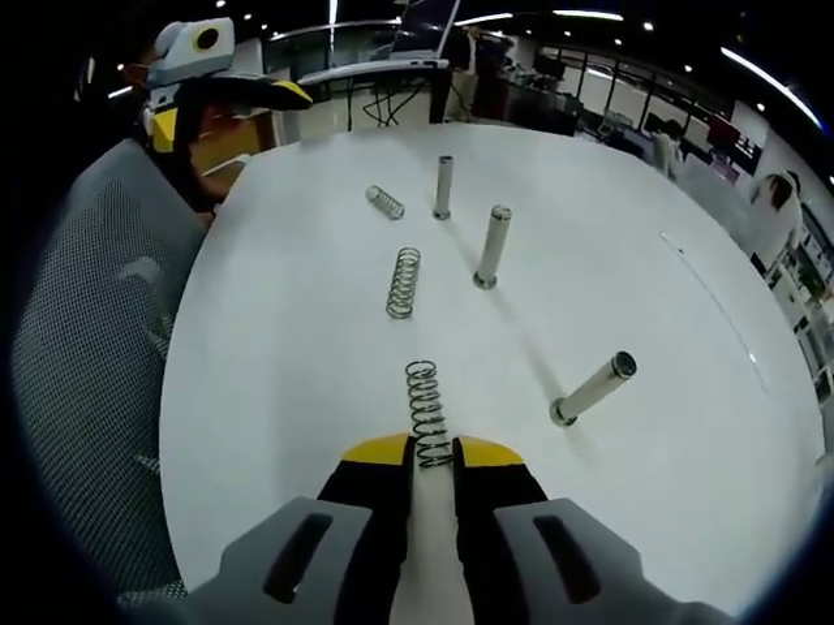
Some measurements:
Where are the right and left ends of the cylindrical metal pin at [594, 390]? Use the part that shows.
[632, 357] and [553, 420]

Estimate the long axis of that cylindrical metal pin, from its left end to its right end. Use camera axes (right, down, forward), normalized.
[-0.01, -0.61, -0.79]

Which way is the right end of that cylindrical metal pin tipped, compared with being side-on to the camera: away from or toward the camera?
toward

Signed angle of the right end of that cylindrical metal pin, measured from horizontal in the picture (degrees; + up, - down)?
39

